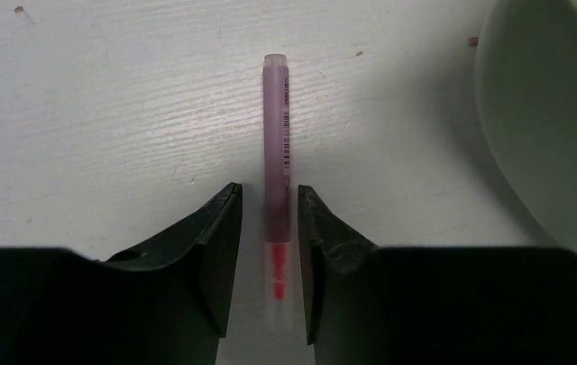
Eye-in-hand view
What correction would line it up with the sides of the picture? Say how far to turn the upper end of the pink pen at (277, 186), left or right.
Turn it right by 1°.
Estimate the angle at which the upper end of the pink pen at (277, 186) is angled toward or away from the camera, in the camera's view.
Toward the camera by 7°.
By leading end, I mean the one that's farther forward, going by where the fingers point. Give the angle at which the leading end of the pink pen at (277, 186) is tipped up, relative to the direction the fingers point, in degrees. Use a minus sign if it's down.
39
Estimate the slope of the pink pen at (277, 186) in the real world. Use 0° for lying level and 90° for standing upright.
1°.
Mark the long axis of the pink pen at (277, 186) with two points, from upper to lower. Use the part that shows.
(275, 54) and (279, 328)
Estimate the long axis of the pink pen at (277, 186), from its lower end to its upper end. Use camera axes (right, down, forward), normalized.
(-0.01, -1.00, -0.09)
